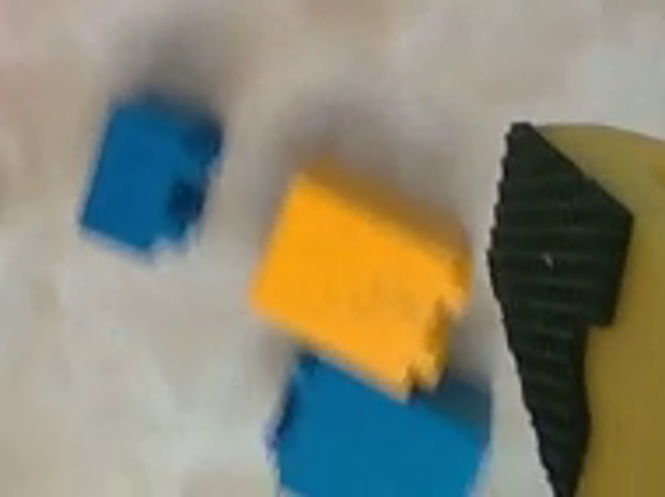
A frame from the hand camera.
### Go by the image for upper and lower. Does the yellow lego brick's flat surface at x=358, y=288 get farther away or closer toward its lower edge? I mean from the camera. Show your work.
Normal (right, down, forward): (-0.13, 0.20, -0.97)
Result: farther away

